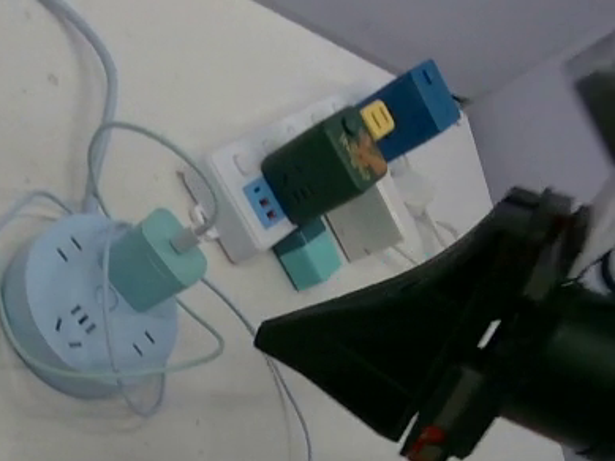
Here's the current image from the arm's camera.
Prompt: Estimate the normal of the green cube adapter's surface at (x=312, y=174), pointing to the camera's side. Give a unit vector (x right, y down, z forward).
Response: [-0.40, 0.32, -0.86]

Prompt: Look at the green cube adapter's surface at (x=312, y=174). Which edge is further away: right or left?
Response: the left edge

